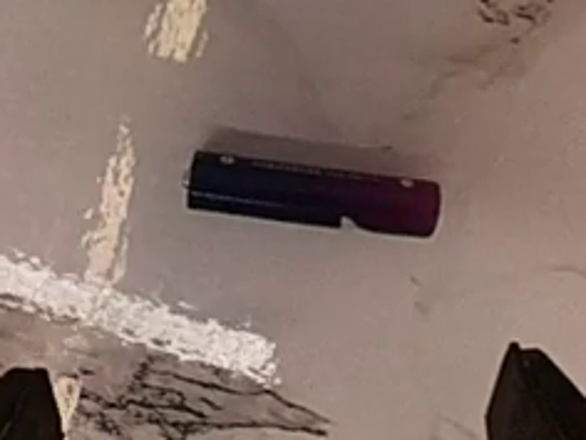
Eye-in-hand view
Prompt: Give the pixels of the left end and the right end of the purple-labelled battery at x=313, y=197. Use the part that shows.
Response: x=187, y=179 and x=439, y=211

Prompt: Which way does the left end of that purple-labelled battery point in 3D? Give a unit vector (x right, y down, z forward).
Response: (-0.99, -0.13, -0.06)

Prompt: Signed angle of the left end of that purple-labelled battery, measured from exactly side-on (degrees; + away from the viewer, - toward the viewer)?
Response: -4

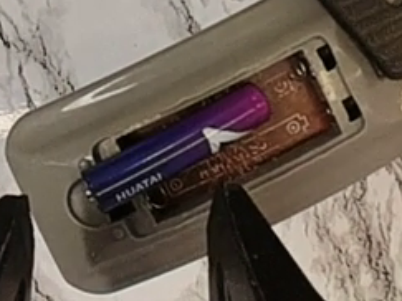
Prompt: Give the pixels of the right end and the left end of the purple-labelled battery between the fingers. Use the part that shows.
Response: x=265, y=95 and x=88, y=195

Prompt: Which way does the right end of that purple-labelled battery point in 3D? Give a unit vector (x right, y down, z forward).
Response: (0.86, -0.50, 0.11)

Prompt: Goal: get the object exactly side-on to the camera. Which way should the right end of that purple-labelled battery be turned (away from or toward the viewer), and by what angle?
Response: turn it 4° toward the viewer

